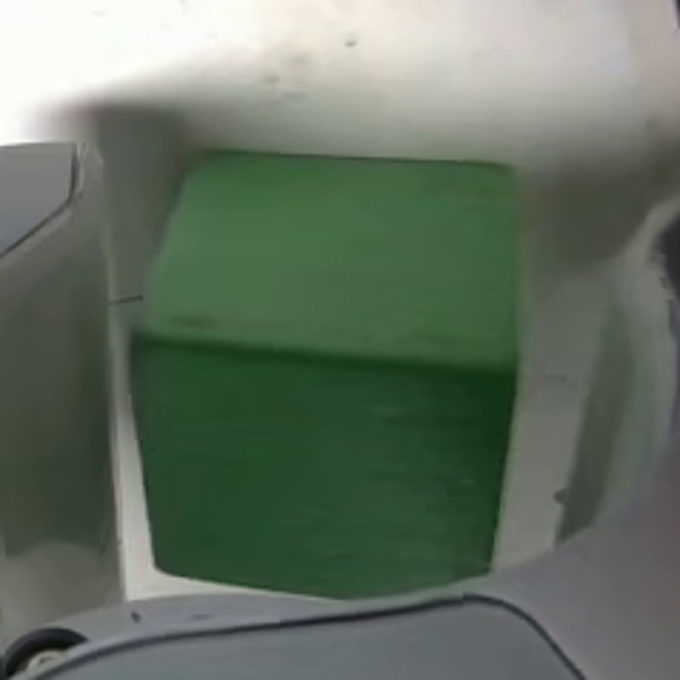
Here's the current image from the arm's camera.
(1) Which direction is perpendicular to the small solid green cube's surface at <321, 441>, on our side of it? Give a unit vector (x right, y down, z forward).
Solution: (-0.11, 0.56, -0.82)
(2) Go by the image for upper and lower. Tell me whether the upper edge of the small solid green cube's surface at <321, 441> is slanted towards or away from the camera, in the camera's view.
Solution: towards
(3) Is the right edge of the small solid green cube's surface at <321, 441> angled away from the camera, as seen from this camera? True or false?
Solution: false
